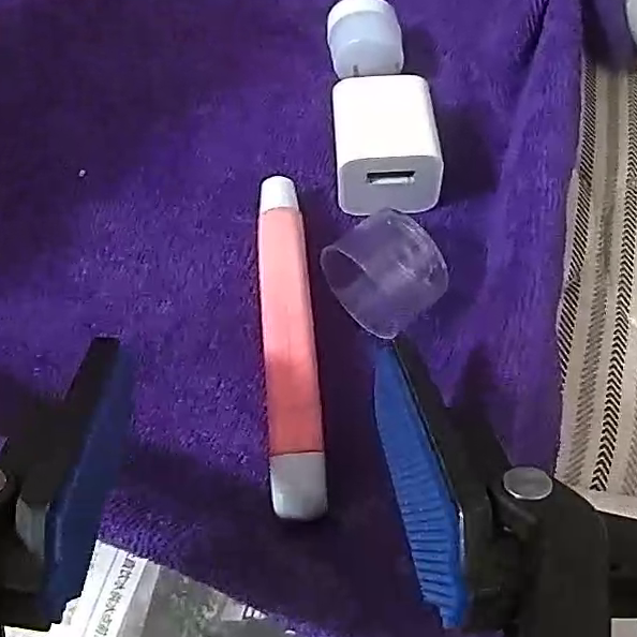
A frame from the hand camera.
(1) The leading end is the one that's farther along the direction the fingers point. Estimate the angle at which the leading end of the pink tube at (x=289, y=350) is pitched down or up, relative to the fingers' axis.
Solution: 39° up
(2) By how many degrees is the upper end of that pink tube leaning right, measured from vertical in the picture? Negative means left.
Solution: -5
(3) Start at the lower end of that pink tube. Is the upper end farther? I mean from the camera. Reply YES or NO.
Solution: YES
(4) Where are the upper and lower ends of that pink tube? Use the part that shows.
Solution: (x=274, y=177) and (x=302, y=521)
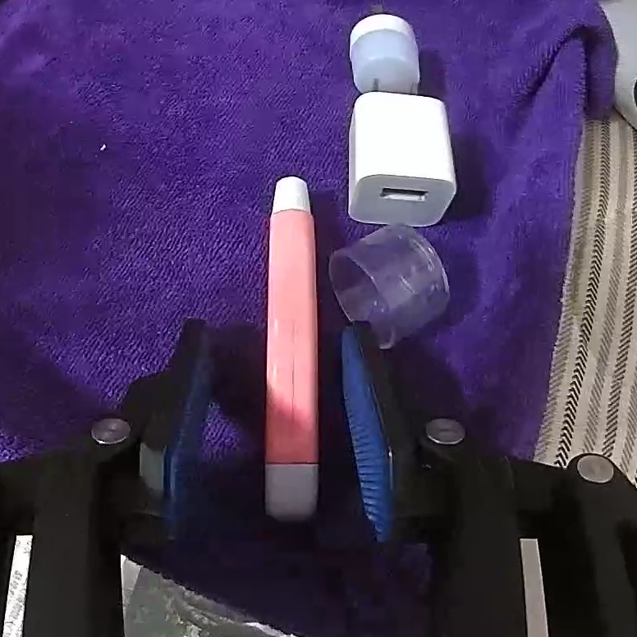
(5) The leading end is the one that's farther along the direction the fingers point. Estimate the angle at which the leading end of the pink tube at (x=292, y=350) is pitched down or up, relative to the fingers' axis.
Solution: 45° up
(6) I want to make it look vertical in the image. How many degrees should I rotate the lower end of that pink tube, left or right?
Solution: Turn it 1° left
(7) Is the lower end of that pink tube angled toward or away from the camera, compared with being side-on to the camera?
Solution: Toward the camera
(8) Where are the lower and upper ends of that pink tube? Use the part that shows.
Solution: (x=295, y=521) and (x=288, y=177)
